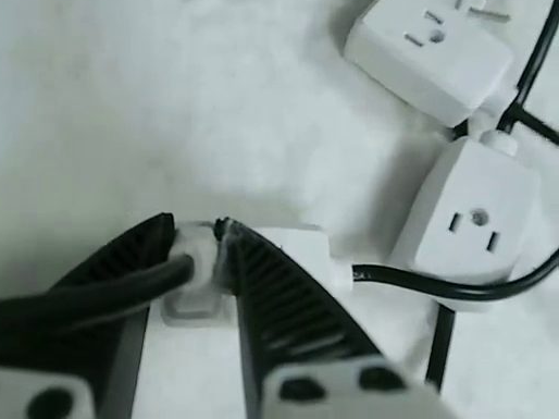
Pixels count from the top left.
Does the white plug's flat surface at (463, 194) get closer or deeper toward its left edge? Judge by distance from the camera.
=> Closer
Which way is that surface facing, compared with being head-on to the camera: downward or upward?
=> Up
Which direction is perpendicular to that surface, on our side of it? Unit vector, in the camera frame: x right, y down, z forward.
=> [0.16, -0.20, -0.97]
